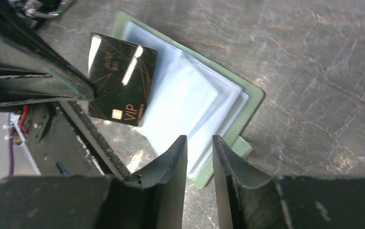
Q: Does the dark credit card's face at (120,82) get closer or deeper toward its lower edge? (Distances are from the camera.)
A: Deeper
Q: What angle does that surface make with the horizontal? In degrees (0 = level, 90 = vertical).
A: 50 degrees
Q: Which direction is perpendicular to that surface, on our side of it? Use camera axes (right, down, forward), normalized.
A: (0.17, 0.33, -0.93)
